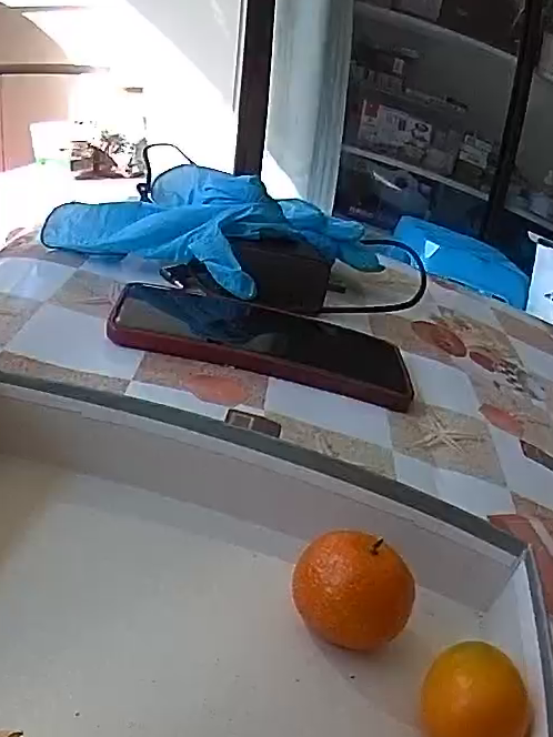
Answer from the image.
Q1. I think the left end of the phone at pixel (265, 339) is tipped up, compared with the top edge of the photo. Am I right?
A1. Yes

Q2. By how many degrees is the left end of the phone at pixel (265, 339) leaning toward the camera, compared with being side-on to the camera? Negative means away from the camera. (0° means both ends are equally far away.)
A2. 4

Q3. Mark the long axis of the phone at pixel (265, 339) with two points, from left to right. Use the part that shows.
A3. (109, 308) and (417, 385)

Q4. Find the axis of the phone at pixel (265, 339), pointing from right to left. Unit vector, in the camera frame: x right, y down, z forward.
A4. [-0.97, -0.22, -0.09]

